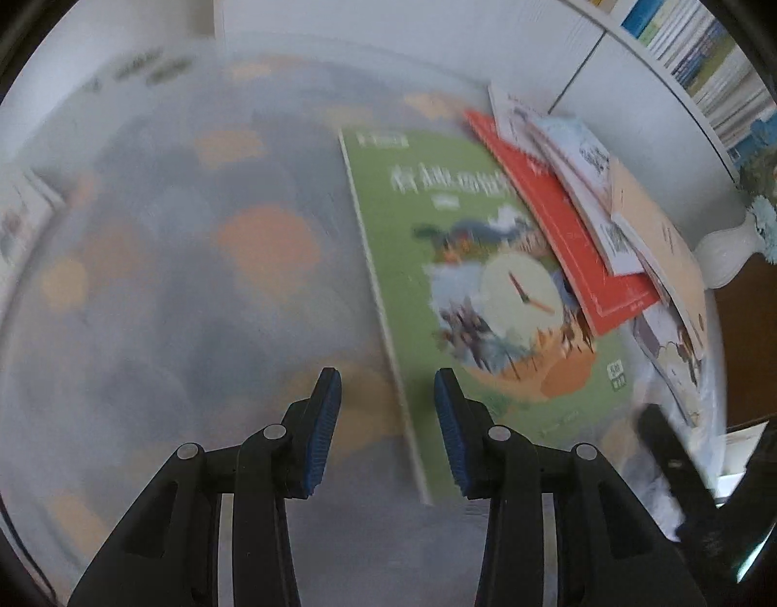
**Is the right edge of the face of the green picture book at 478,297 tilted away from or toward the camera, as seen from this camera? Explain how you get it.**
Normal (right, down, forward): [0.19, -0.37, -0.91]
Result: away

